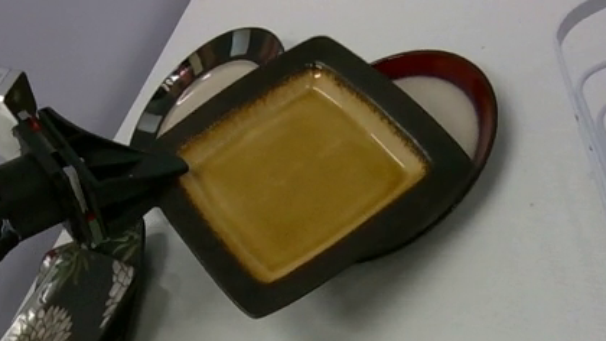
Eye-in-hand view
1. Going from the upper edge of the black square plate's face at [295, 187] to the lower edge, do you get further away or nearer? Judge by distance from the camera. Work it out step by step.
Normal (right, down, forward): x=-0.14, y=-0.67, z=-0.73
Result: Nearer.
